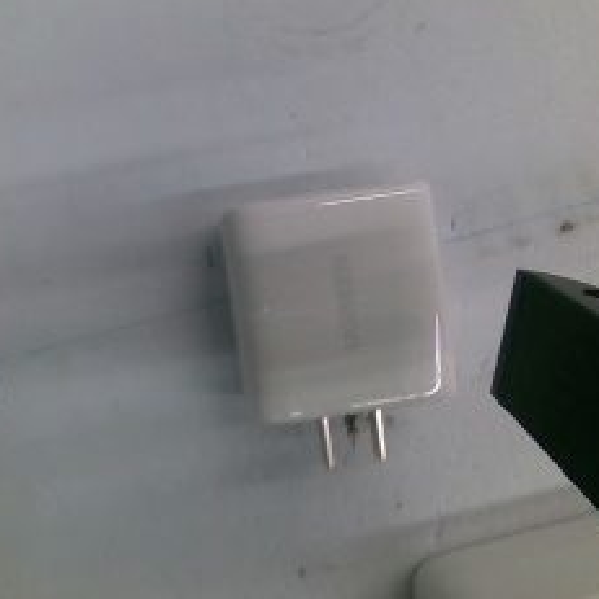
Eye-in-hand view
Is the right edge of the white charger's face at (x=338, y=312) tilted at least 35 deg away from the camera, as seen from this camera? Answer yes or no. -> no
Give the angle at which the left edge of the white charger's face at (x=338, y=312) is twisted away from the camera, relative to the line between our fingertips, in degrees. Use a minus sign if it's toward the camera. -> 0
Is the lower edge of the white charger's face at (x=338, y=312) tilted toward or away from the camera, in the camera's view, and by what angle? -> away from the camera by 5 deg
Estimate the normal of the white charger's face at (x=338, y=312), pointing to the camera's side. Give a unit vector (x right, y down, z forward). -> x=0.19, y=0.07, z=-0.98
